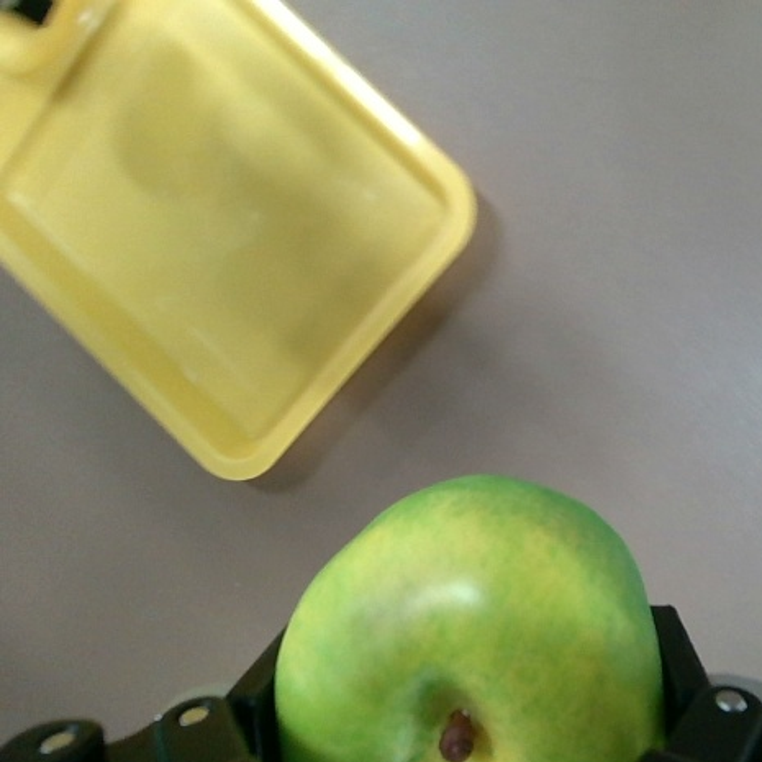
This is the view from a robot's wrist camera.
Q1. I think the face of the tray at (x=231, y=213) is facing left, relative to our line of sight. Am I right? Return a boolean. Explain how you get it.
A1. Normal (right, down, forward): x=-0.38, y=0.07, z=-0.92
Result: true

